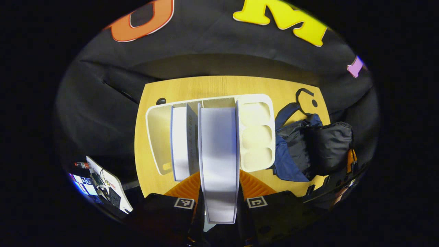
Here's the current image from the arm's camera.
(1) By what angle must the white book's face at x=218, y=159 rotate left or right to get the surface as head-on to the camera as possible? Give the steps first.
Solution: Normal (right, down, forward): x=0.00, y=-0.17, z=-0.99
Result: turn it right by 1 deg
